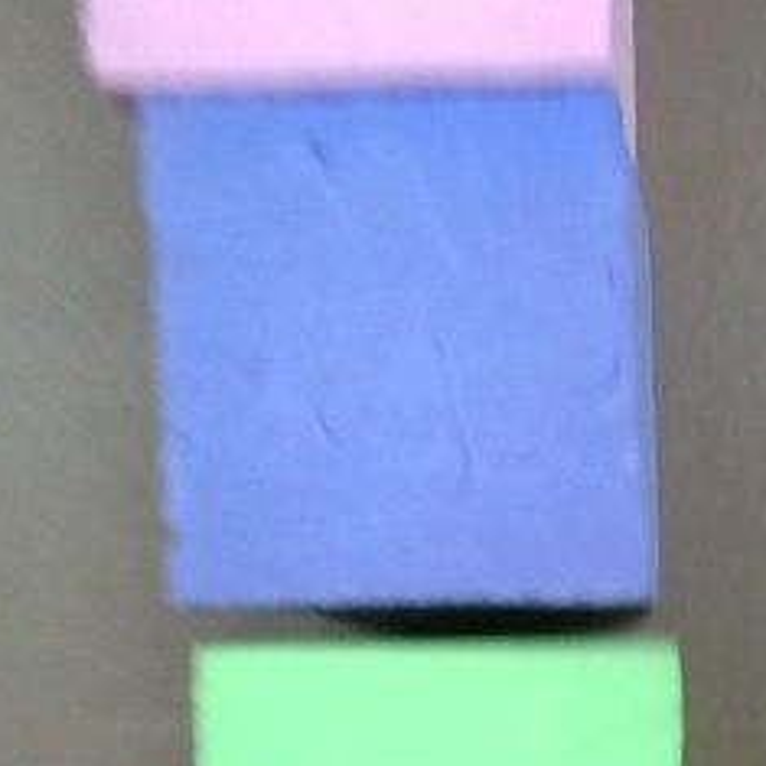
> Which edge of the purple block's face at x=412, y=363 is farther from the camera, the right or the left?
the left edge
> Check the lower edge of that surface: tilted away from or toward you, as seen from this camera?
toward me
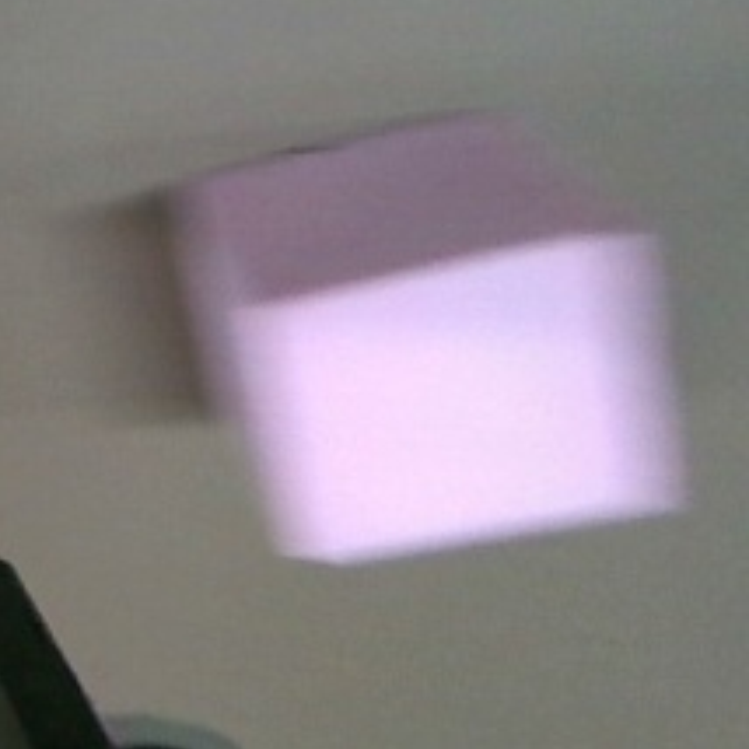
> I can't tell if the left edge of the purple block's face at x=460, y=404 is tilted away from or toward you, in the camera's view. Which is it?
toward me
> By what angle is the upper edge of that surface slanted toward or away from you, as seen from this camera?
toward me by 32 degrees
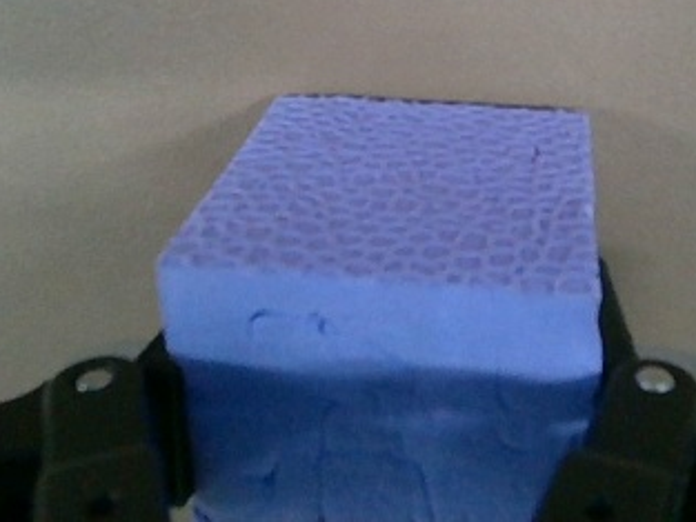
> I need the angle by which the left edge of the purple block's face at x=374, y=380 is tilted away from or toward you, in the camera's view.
away from me by 13 degrees
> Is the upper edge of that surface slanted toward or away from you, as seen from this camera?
toward me
